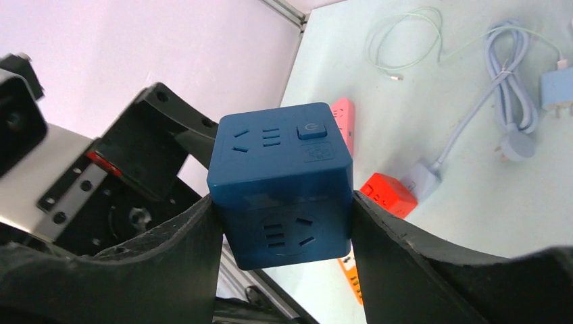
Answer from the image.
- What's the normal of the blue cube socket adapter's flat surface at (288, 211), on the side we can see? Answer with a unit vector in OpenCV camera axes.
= x=0.04, y=0.54, z=-0.84
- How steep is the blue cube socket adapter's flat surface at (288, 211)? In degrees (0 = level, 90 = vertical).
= 68°
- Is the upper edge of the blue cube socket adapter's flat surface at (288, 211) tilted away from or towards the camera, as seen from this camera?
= Towards the camera
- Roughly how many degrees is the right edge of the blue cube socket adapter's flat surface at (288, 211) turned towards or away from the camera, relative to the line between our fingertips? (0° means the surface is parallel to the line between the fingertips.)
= 3° away from the camera
